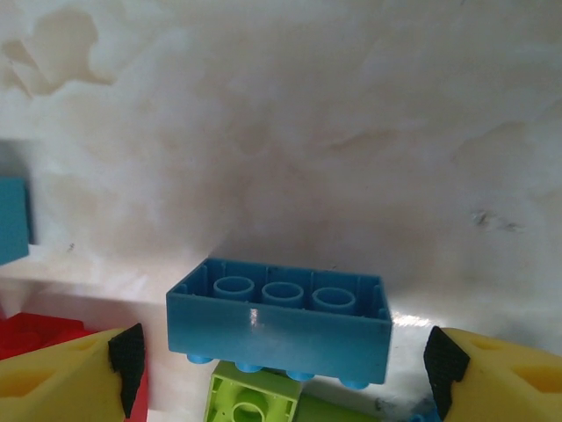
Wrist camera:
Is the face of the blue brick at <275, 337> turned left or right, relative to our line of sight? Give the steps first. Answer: Normal (right, down, forward): x=-0.17, y=0.18, z=-0.97
Result: Left.
